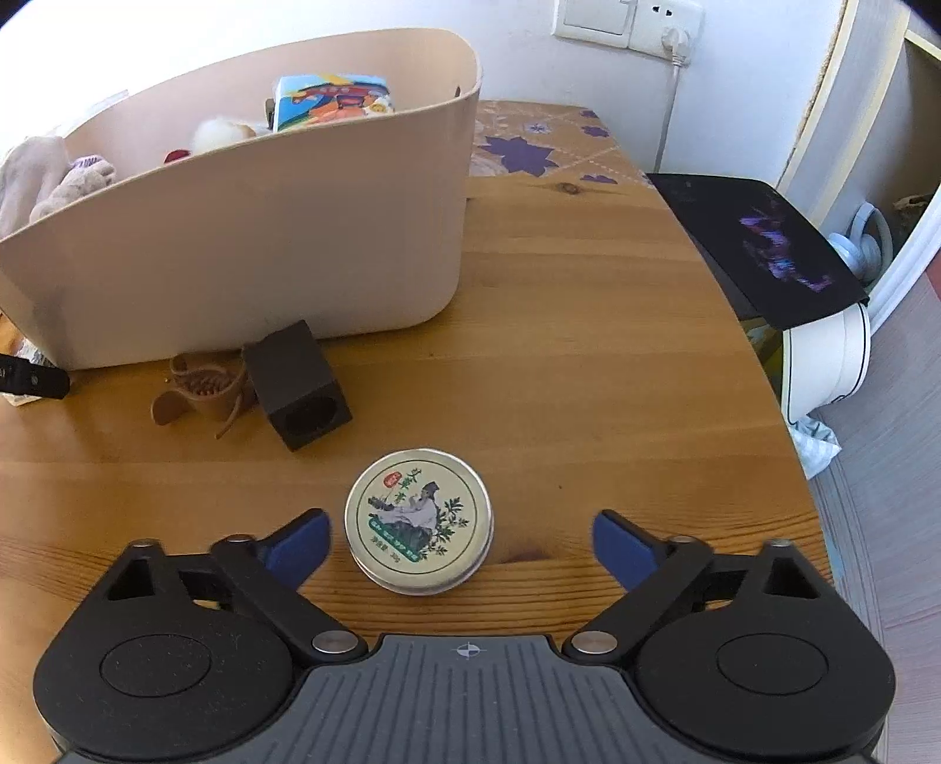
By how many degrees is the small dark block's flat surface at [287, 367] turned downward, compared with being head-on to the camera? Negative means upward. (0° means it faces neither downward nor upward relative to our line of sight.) -40
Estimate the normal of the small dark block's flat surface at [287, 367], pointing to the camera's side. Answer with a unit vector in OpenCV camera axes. [0.06, -0.59, -0.81]
